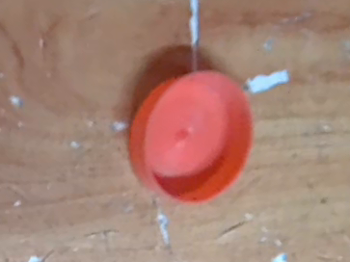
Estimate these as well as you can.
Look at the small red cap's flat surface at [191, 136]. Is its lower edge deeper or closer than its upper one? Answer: Deeper
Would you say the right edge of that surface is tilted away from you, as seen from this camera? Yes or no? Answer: Yes
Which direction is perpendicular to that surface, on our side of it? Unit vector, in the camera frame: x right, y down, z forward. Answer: [0.51, 0.17, -0.84]
